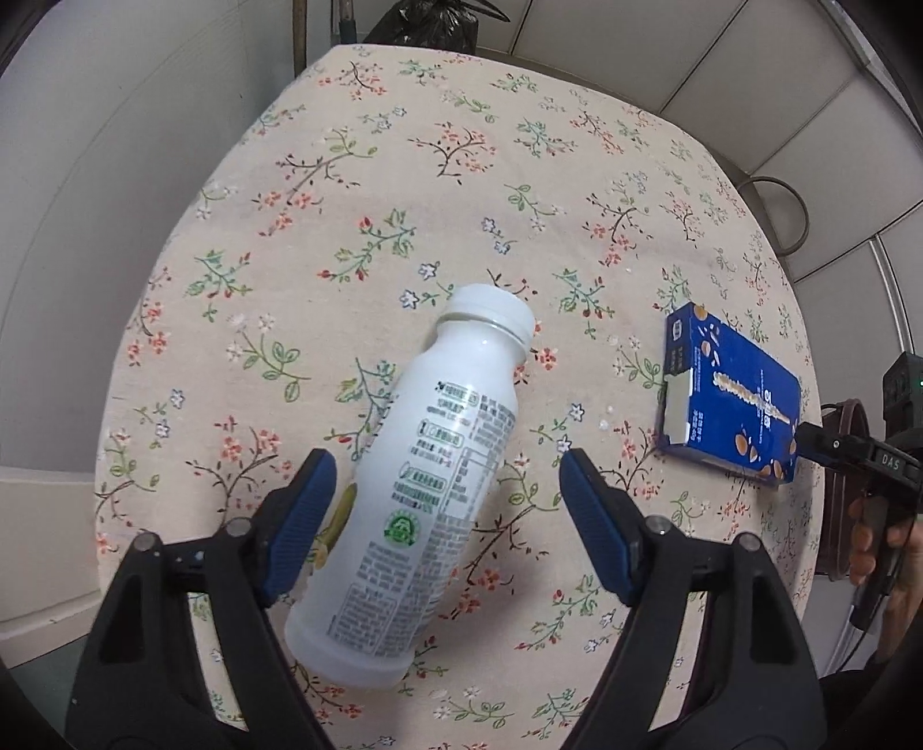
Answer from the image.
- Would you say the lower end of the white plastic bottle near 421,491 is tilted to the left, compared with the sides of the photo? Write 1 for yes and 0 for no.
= 1
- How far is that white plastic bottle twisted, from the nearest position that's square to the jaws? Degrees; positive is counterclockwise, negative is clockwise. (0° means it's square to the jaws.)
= -26
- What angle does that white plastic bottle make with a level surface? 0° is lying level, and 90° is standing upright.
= 4 deg.
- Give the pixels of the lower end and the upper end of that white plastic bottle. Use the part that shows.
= 337,684 and 502,289
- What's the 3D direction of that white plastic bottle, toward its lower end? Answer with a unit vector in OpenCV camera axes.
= [-0.35, 0.87, -0.34]
